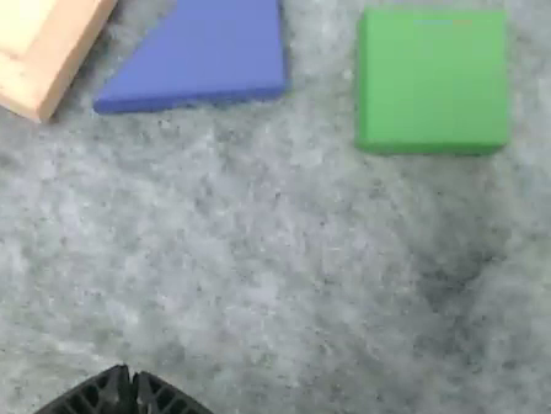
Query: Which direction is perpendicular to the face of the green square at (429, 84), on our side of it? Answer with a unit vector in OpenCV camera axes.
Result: [0.21, -0.22, -0.95]
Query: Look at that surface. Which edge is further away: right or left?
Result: Right.
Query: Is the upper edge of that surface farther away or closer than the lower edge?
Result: Farther away.
